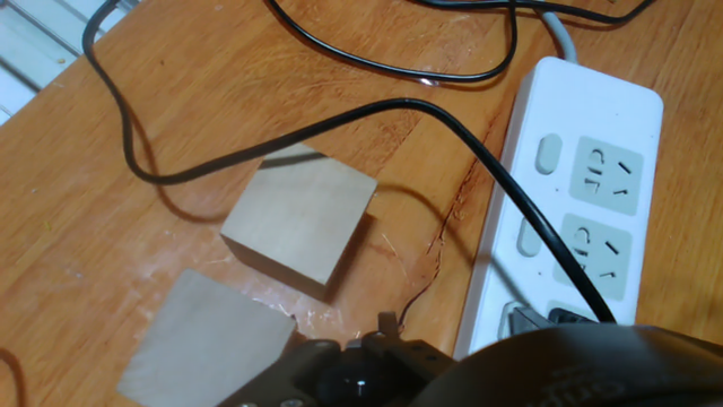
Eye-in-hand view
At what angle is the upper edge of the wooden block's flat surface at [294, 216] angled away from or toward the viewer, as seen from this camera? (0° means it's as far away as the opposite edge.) 15° away from the viewer
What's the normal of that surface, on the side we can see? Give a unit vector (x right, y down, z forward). x=0.11, y=-0.28, z=-0.95
